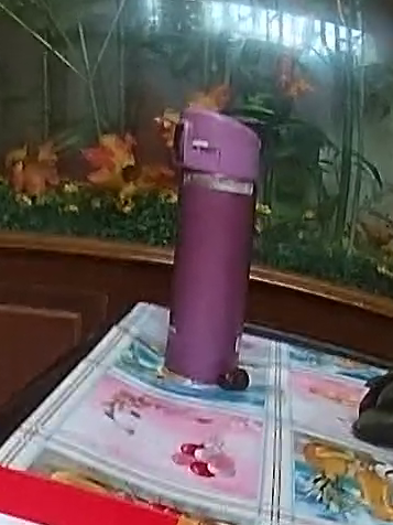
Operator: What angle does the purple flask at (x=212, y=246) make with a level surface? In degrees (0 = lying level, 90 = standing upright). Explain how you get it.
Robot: Ends: upper (x=217, y=111); lower (x=199, y=382)
Axis, lower to upper (right, down, forward): x=0.11, y=-0.98, z=-0.15
Up: x=0.17, y=-0.98, z=-0.13
Result: 86 degrees
